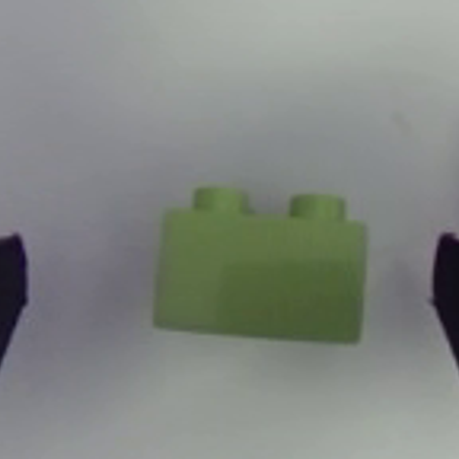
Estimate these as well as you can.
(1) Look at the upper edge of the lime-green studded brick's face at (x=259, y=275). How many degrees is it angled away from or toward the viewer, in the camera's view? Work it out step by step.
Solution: Normal (right, down, forward): x=-0.09, y=-0.11, z=-0.99
Result: Away by 3 degrees.
